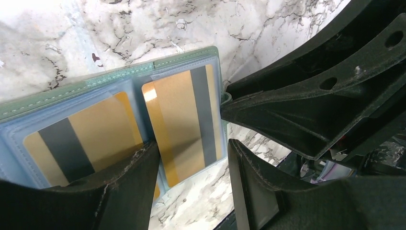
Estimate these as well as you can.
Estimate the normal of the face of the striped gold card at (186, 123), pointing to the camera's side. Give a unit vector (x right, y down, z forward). (0.58, 0.29, -0.76)
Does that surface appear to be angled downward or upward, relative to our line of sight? Downward.
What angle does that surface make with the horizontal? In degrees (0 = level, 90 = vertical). 5°.
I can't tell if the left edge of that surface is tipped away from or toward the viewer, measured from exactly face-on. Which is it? Toward the viewer.
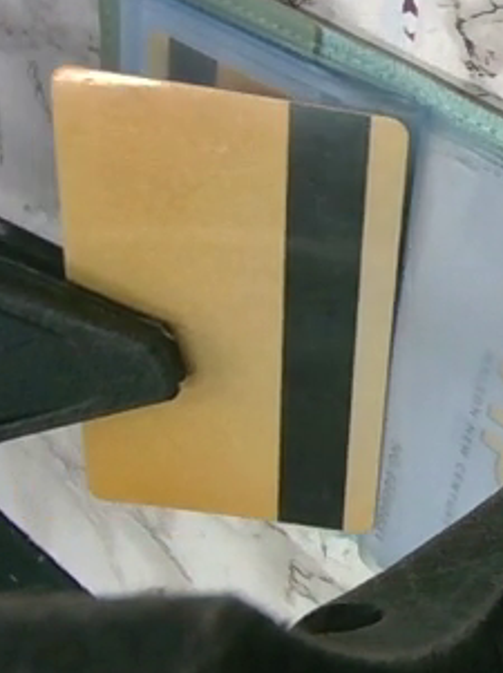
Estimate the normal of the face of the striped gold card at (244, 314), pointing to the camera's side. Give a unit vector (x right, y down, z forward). (-0.28, 0.45, -0.85)
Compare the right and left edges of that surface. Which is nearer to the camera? The right edge.
